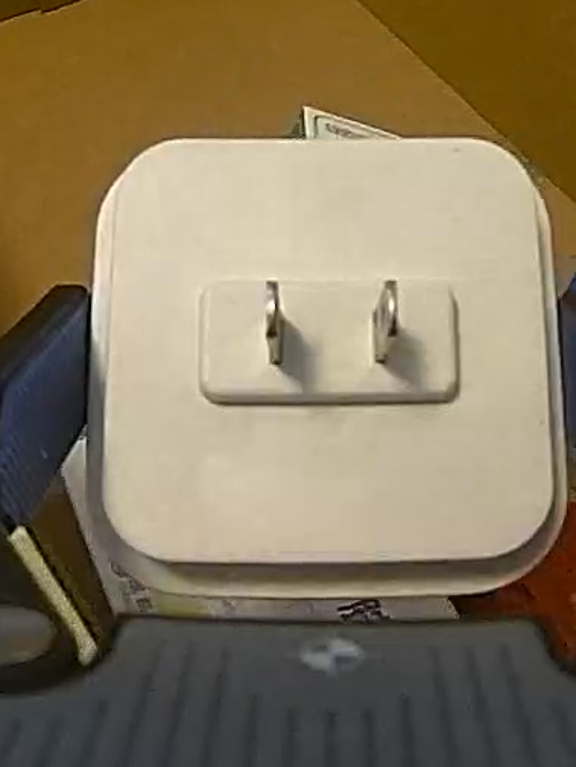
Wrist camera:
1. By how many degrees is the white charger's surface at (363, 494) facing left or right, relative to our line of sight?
Right by 4 degrees.
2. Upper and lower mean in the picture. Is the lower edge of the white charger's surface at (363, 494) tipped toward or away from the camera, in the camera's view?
Toward.
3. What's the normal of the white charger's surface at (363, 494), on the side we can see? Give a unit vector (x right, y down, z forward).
(0.01, -0.28, -0.96)
